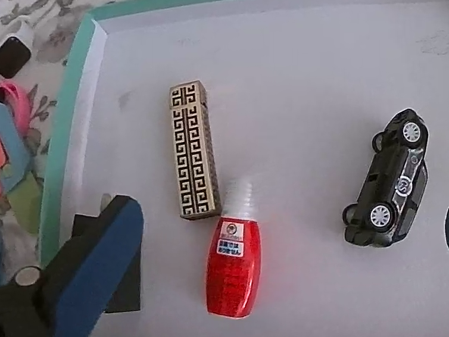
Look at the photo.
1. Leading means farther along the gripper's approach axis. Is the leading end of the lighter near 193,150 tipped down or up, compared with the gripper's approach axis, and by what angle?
49° up
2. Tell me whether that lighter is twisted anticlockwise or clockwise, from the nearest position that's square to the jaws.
anticlockwise
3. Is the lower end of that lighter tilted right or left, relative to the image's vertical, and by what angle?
8° right
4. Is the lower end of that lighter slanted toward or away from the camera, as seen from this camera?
toward the camera
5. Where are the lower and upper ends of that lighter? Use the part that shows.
204,218 and 185,81
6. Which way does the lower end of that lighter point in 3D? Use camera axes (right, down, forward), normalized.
(0.16, 0.95, -0.27)
